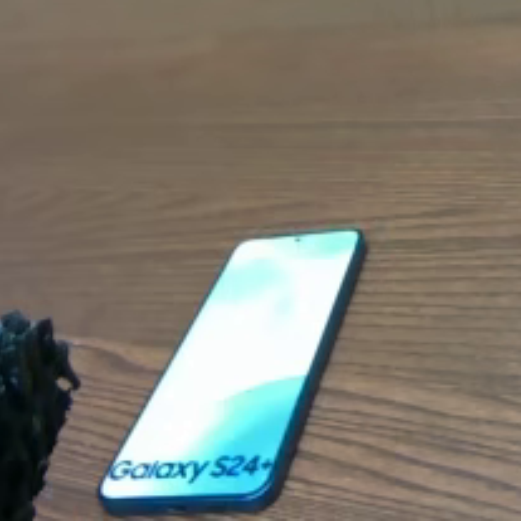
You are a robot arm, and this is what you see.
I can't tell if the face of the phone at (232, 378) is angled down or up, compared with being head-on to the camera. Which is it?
up

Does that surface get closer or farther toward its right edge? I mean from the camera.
closer

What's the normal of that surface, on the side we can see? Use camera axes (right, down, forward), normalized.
x=-0.34, y=-0.77, z=-0.54

